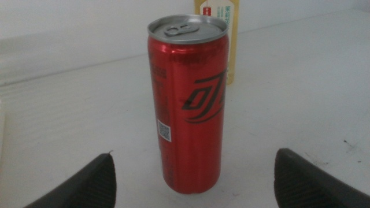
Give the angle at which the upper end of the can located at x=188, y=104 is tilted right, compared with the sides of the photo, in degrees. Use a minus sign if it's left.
-2

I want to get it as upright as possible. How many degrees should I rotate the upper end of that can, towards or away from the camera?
turn it away from the camera by 1°

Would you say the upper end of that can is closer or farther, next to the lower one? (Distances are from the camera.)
closer

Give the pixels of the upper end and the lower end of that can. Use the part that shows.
x=185, y=14 and x=191, y=193

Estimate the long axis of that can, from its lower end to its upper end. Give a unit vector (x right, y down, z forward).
(-0.03, -0.82, -0.57)

